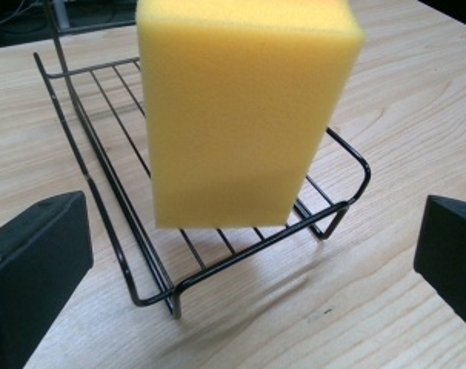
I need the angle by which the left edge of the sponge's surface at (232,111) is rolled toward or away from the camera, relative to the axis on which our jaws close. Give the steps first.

Normal (right, down, forward): x=0.12, y=0.76, z=-0.64
Line between the fingertips: x=1.00, y=0.00, z=0.04
Result: 5° toward.

